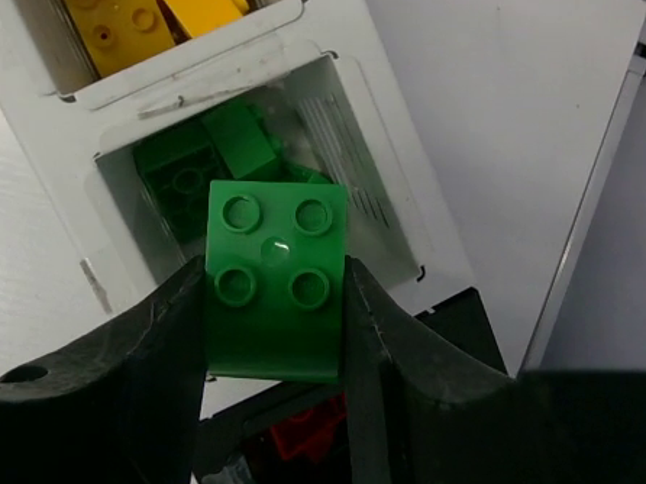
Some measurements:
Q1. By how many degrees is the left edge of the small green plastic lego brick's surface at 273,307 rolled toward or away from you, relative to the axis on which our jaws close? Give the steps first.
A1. Normal (right, down, forward): [0.04, -0.02, -1.00]
Line between the fingertips: [1.00, 0.00, 0.04]
Result: 0 deg.

